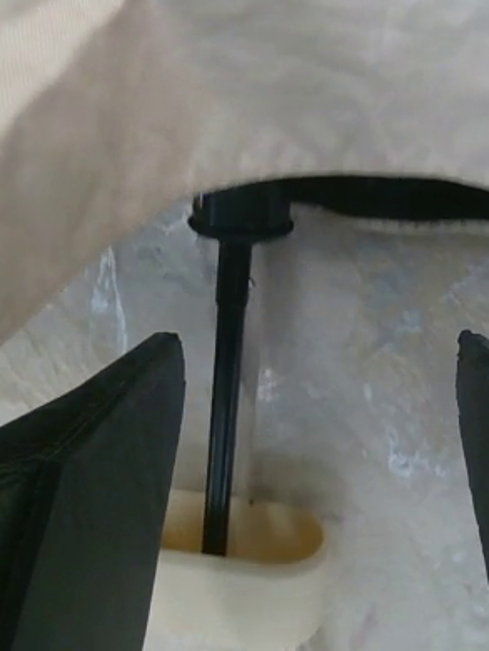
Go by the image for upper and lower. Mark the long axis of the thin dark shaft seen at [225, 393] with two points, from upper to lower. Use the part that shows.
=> [235, 242] and [215, 555]
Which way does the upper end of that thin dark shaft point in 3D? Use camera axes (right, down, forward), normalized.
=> (0.06, -0.94, -0.33)
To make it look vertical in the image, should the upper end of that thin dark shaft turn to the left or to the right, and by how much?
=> Turn it to the left by 4 deg.
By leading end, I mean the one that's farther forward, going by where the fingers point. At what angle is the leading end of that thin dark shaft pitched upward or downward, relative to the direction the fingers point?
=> Upward by 57 deg.
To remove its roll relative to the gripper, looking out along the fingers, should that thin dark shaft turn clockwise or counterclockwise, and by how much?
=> Turn it counterclockwise by 6 deg.
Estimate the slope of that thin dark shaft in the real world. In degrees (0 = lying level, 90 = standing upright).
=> 3 deg.
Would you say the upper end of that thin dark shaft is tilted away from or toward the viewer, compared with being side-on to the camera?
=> Toward the viewer.
